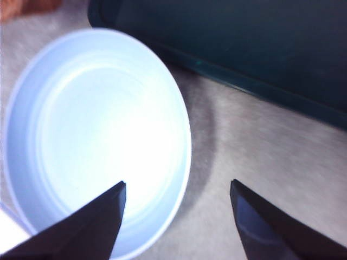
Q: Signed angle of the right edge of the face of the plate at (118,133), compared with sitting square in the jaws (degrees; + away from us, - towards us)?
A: -21
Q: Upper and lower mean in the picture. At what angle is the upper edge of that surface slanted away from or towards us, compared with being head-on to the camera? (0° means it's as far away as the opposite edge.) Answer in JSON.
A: {"direction": "away", "degrees": 1}
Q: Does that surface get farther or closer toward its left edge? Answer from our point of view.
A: farther
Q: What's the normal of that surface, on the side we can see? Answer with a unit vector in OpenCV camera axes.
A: (-0.37, -0.03, -0.93)
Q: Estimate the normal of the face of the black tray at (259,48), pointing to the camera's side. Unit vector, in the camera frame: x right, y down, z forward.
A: (-0.38, -0.04, -0.93)
